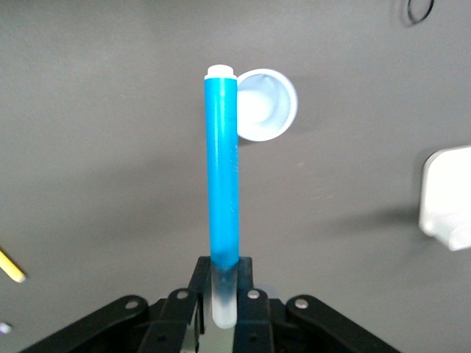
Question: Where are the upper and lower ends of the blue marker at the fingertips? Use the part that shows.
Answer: (220,65) and (225,327)

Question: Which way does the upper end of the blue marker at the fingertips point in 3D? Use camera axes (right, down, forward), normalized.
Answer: (-0.01, -0.97, -0.22)

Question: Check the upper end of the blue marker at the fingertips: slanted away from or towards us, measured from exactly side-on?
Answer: towards us

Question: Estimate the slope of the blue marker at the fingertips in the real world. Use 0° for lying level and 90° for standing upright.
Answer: 7°

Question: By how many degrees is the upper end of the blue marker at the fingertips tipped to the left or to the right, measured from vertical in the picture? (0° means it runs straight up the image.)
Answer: 1° to the left

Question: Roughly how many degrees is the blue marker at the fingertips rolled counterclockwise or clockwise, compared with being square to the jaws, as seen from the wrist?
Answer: 0°

